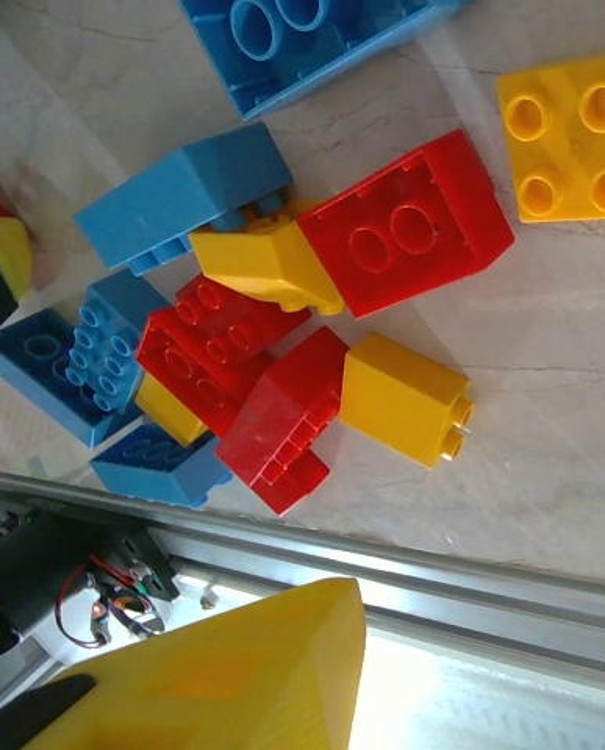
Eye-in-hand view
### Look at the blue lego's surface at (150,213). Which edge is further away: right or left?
The left edge

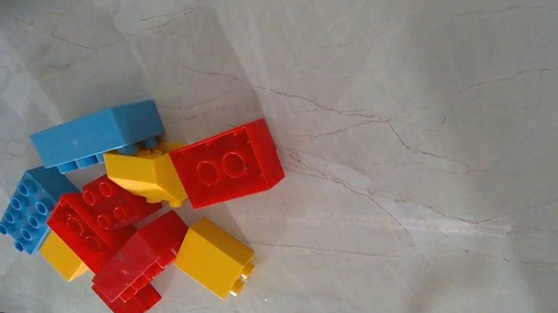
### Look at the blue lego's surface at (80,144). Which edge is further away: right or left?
The left edge

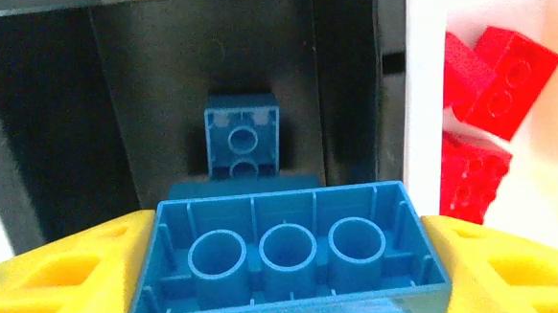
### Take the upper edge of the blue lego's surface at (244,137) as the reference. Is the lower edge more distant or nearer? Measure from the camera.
More distant

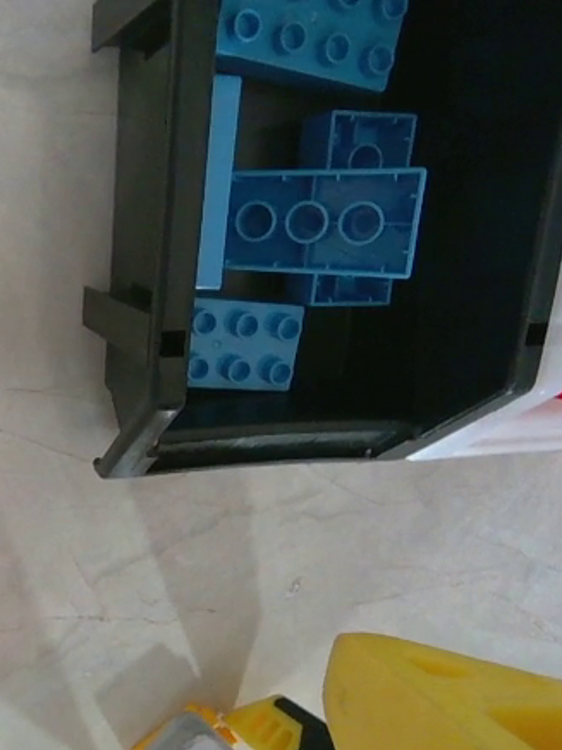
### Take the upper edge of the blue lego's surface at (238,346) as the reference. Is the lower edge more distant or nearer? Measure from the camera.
More distant

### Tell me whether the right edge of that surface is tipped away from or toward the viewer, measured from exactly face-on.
Away from the viewer

